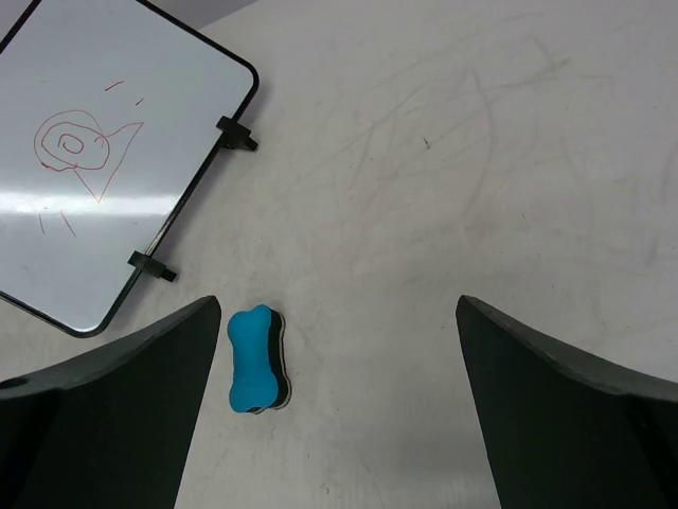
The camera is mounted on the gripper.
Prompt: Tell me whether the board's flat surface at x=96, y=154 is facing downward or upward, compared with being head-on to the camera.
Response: upward

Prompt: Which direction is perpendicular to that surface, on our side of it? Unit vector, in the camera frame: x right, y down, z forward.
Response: (0.15, -0.11, -0.98)

